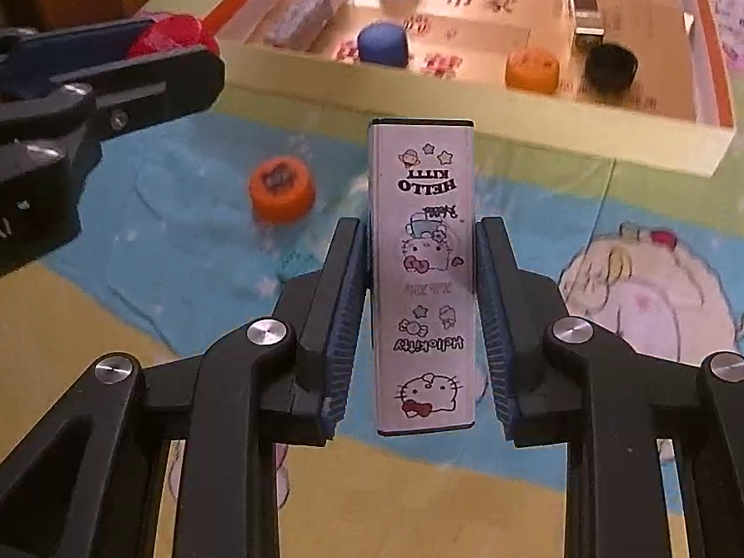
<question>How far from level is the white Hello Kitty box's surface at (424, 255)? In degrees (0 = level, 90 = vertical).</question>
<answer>32 degrees</answer>
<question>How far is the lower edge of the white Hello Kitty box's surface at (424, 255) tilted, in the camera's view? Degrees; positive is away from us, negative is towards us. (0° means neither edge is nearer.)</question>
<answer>2</answer>
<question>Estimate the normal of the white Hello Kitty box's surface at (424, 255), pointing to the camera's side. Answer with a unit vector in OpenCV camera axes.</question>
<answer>x=-0.02, y=0.08, z=-1.00</answer>
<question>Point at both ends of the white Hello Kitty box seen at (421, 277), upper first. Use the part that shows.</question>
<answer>(418, 119) and (424, 433)</answer>
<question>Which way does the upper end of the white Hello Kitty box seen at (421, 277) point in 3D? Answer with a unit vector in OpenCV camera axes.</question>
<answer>x=-0.01, y=-1.00, z=-0.06</answer>
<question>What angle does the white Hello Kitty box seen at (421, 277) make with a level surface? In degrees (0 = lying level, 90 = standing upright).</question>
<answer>31 degrees</answer>
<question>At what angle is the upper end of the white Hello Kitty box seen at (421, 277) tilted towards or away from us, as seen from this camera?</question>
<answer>towards us by 4 degrees</answer>
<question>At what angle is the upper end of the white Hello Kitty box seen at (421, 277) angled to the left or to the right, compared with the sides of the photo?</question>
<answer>to the left by 1 degree</answer>
